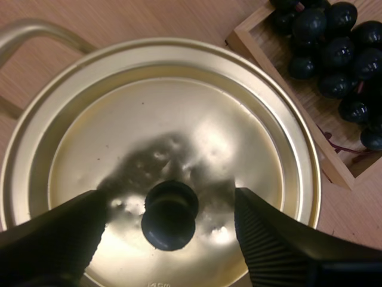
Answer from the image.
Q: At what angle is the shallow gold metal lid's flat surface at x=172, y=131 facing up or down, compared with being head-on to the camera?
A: 3 deg down
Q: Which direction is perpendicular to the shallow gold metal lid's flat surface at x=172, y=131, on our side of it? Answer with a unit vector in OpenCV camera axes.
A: [0.07, 0.11, -0.99]
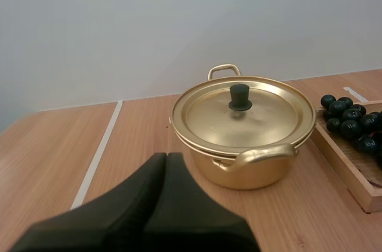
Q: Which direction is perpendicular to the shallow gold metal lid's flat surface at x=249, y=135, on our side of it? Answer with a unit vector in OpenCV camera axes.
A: [-0.10, -0.80, -0.59]
